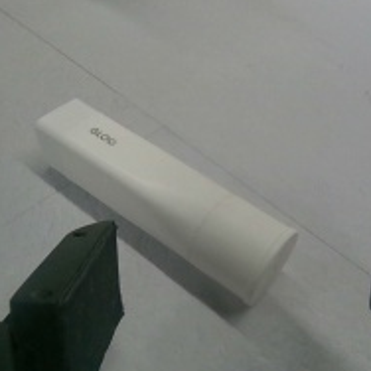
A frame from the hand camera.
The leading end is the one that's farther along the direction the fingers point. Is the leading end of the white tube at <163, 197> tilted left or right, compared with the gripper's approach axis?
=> Left
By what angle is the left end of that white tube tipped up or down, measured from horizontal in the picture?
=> Up by 33 degrees
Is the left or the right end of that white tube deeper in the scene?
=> The left end
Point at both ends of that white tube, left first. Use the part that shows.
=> <40, 118> and <278, 271>
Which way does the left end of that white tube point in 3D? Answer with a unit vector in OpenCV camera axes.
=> (-0.76, -0.47, 0.44)
